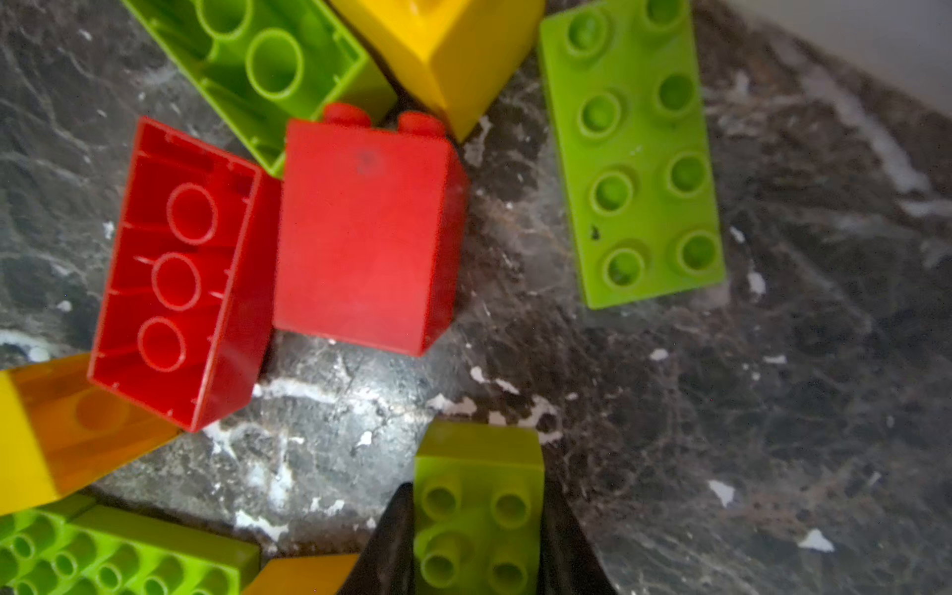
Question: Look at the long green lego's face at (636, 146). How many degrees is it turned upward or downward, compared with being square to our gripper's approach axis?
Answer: Upward by 18 degrees.

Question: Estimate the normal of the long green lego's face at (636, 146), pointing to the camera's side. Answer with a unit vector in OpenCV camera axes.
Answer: x=-0.14, y=0.13, z=-0.98

